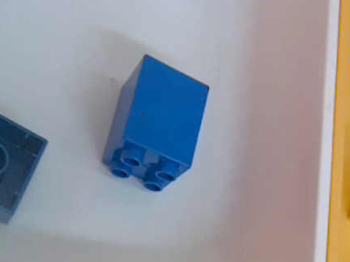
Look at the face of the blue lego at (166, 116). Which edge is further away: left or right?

the right edge

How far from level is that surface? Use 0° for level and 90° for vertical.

1 degree

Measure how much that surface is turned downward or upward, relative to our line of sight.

23 degrees upward

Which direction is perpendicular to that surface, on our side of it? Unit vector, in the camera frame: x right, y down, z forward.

x=0.37, y=-0.34, z=-0.87

